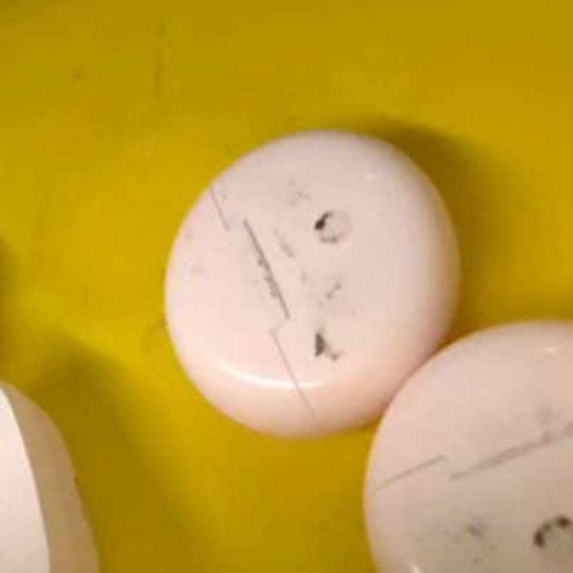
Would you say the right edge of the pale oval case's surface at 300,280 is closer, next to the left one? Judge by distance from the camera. yes
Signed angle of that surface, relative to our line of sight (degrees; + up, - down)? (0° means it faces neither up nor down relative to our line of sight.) 23
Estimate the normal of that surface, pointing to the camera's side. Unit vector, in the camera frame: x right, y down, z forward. [-0.25, -0.38, -0.89]
